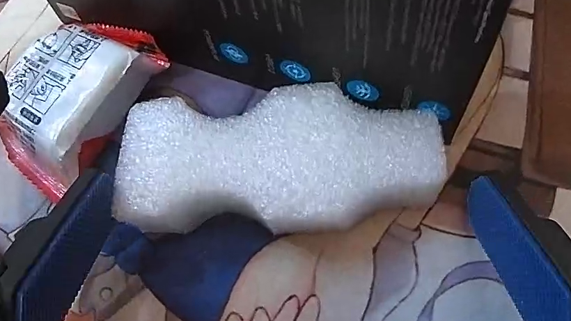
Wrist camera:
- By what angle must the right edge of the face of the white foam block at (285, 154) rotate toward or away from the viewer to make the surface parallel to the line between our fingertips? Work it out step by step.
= Normal (right, down, forward): x=-0.09, y=-0.38, z=-0.92
Line between the fingertips: x=1.00, y=0.00, z=-0.02
Result: turn it 4 degrees away from the viewer
